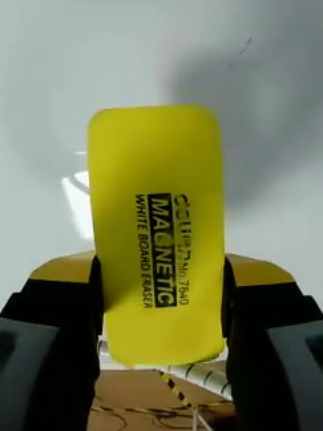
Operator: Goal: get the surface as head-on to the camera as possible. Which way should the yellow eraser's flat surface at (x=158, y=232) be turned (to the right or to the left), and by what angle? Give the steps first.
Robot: Normal (right, down, forward): x=0.01, y=0.13, z=-0.99
Result: 0°
